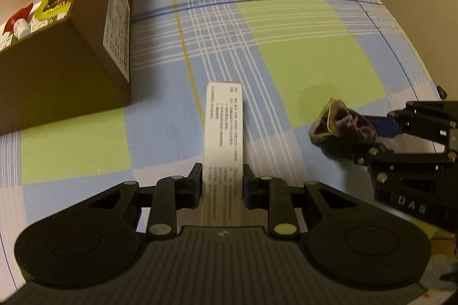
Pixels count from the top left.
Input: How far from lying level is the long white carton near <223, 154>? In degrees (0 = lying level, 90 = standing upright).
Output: 2 deg
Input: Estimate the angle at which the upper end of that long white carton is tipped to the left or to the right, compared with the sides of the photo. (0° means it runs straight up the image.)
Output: 2 deg right
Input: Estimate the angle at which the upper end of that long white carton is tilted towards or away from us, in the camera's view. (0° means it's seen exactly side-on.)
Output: 8 deg away
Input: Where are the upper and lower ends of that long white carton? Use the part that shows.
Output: <225, 81> and <220, 226>
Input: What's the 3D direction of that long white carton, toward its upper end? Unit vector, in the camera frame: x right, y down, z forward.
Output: [0.03, -0.99, 0.13]
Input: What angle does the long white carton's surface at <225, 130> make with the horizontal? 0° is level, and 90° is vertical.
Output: 2 deg
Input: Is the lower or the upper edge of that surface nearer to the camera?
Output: Lower
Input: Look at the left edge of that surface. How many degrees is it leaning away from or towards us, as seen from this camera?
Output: 6 deg towards
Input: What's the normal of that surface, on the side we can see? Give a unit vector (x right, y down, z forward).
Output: [0.12, -0.18, -0.98]
